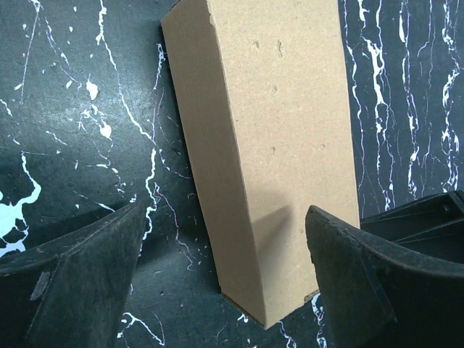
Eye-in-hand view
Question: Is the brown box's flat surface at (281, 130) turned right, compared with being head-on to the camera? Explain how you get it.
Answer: Normal (right, down, forward): [0.54, 0.07, -0.84]
Result: yes

